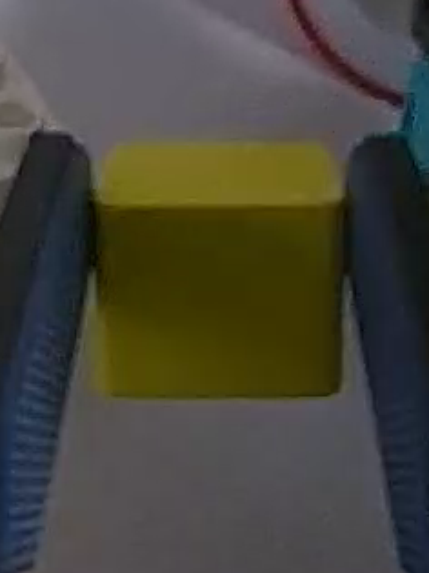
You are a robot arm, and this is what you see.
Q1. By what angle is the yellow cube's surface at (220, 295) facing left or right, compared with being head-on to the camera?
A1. 2° left

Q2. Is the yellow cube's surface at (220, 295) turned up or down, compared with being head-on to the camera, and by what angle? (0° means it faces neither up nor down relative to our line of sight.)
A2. 27° down

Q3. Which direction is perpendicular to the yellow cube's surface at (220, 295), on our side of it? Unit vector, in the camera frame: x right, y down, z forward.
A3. (-0.03, 0.45, -0.89)

